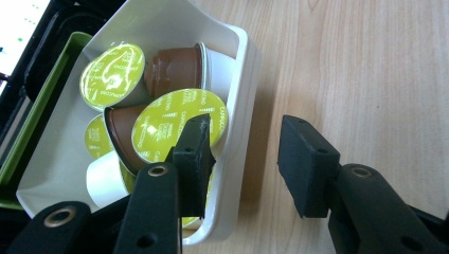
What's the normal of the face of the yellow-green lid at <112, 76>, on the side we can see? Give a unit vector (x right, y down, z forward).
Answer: x=-0.30, y=-0.35, z=-0.89
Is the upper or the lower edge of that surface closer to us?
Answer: The lower edge.
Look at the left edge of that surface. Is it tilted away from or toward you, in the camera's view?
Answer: Away from me.
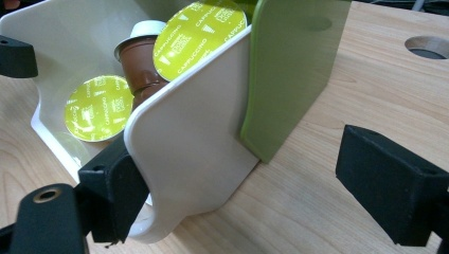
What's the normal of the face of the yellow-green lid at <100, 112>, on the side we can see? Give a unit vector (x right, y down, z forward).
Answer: x=-0.06, y=-0.28, z=-0.96
